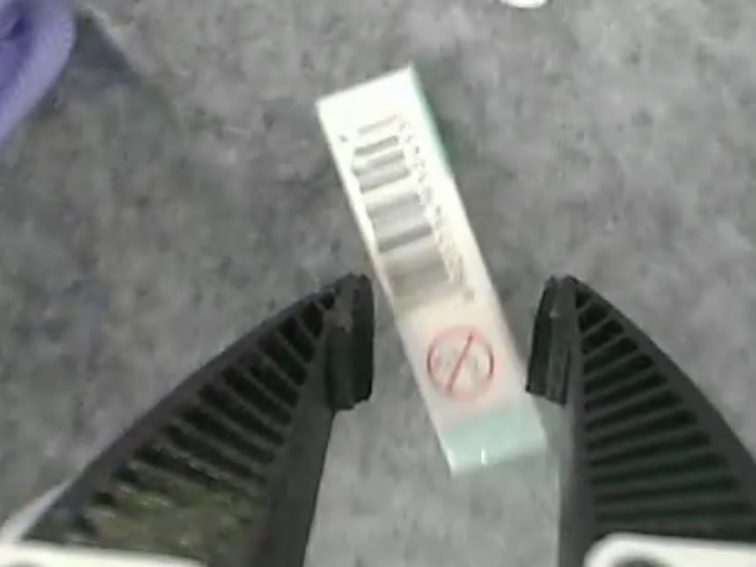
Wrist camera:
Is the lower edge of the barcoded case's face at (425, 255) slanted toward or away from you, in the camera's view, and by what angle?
8° away

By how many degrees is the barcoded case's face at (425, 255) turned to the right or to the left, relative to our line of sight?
4° left

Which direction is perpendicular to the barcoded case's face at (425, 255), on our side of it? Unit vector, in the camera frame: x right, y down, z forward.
[-0.12, 0.17, -0.98]

